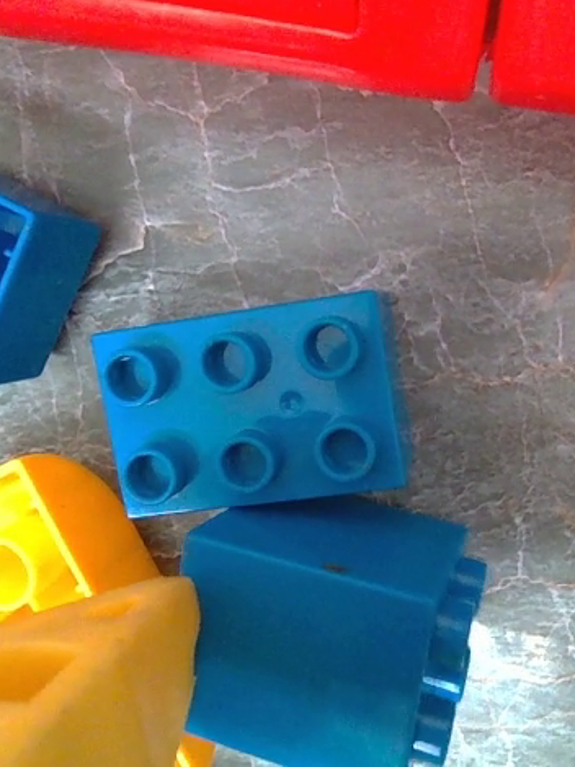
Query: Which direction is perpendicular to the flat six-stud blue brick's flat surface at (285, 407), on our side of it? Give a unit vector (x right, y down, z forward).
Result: [-0.29, 0.12, -0.95]
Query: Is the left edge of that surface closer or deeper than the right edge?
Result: deeper
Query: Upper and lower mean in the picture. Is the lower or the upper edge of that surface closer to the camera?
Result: the upper edge
